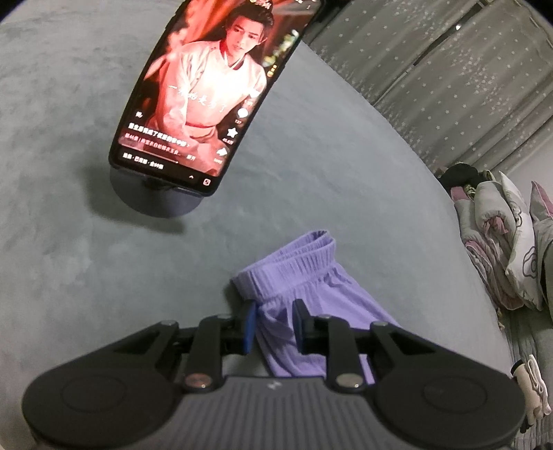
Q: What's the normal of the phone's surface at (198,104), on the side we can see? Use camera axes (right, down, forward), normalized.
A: (0.36, 0.48, -0.80)
